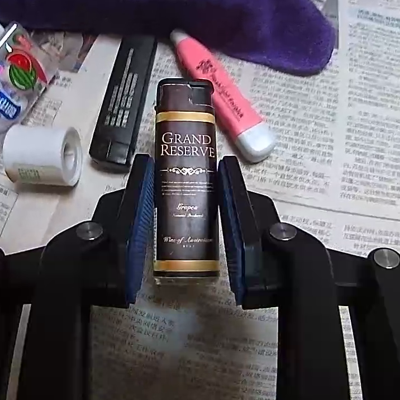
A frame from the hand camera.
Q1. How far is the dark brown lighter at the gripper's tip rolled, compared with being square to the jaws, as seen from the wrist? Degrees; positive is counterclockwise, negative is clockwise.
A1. -1

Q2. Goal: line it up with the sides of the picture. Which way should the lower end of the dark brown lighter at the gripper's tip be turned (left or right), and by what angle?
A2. Turn it 1 degree right

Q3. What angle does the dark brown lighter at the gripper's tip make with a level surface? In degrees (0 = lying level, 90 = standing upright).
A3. 6 degrees

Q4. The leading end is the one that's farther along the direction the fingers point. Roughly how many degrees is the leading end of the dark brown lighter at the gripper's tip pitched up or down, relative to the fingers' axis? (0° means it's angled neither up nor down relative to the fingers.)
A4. 48 degrees up

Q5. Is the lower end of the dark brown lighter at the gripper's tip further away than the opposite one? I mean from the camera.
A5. No

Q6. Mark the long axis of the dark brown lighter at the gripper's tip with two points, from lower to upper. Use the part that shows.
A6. (184, 282) and (187, 78)

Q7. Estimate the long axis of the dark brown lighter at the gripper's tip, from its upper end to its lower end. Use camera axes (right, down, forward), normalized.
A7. [0.00, 0.99, -0.13]

